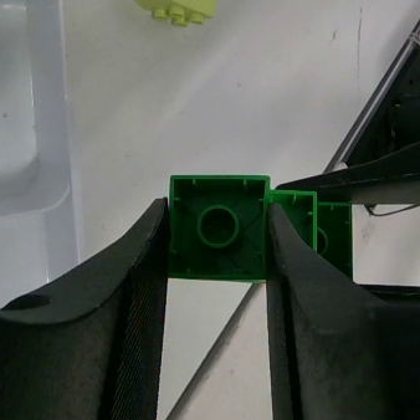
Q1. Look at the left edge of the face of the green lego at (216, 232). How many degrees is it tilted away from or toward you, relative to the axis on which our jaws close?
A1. 0°

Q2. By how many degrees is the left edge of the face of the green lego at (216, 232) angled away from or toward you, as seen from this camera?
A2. 3° away

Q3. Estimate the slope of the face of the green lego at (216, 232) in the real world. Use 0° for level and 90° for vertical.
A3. 49°

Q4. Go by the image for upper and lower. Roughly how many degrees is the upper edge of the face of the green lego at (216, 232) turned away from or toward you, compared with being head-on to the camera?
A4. 1° away

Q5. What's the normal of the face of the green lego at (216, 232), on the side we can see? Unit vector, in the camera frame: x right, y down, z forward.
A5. [-0.06, -0.07, -1.00]

